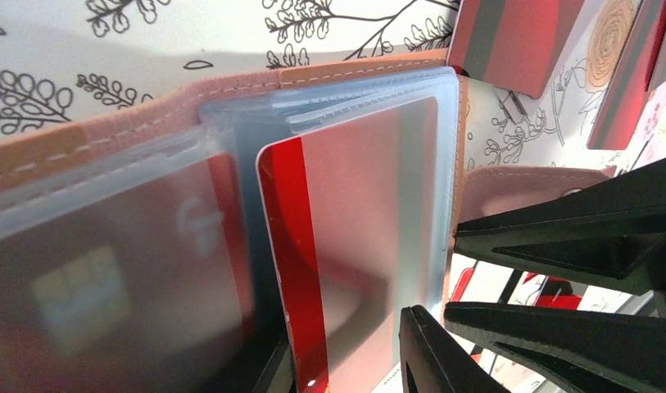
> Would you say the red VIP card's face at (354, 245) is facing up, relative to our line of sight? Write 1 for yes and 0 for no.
0
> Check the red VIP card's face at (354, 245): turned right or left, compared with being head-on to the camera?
Right
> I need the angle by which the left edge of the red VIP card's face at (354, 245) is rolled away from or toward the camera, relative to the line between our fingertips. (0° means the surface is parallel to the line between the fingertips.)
Toward the camera by 45 deg
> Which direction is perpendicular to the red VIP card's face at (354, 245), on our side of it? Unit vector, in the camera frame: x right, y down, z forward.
[0.66, 0.26, -0.70]
